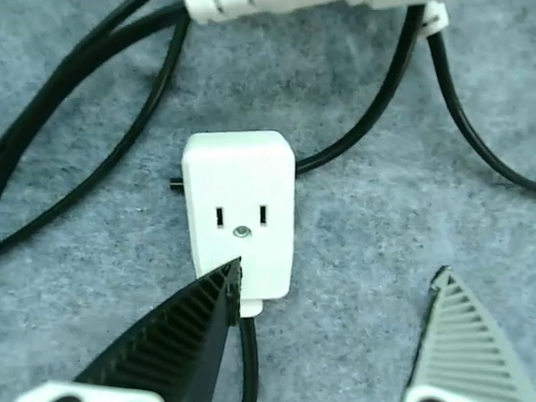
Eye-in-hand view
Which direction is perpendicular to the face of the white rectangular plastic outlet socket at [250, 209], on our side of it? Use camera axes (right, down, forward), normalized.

[0.02, 0.41, -0.91]

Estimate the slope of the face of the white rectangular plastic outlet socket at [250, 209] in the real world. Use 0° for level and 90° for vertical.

16°

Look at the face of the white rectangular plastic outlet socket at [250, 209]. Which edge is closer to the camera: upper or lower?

upper

